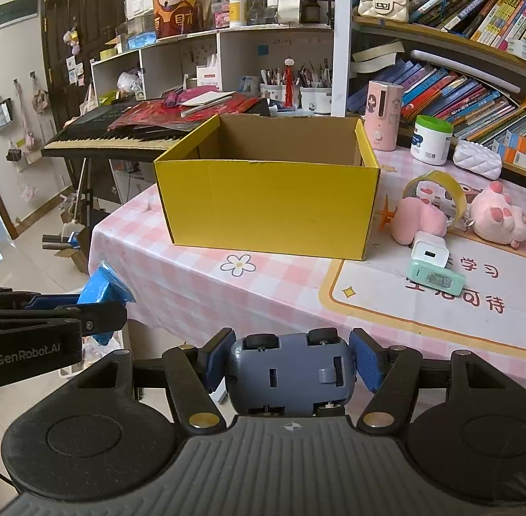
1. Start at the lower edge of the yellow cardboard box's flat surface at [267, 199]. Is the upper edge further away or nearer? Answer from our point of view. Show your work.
Normal (right, down, forward): x=-0.18, y=0.66, z=-0.73
Result: Nearer
